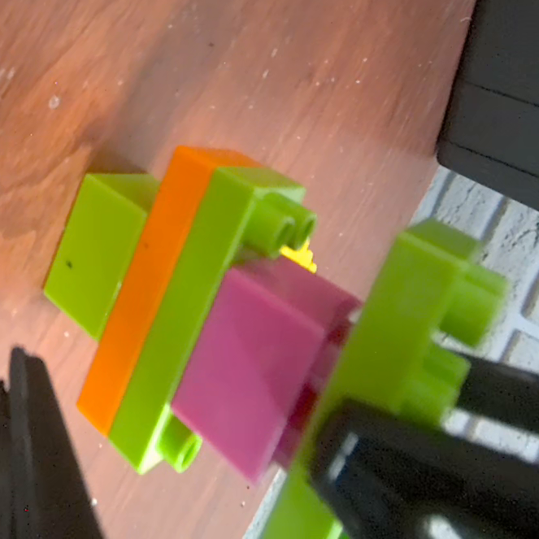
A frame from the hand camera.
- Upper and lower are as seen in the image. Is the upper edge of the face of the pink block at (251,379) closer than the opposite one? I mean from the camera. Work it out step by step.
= Normal (right, down, forward): (-0.23, 0.27, -0.94)
Result: yes
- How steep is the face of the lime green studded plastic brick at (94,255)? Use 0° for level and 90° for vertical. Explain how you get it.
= Normal (right, down, forward): (-0.24, 0.22, -0.94)
Up: (0.84, 0.48, -0.24)
Result: 82°
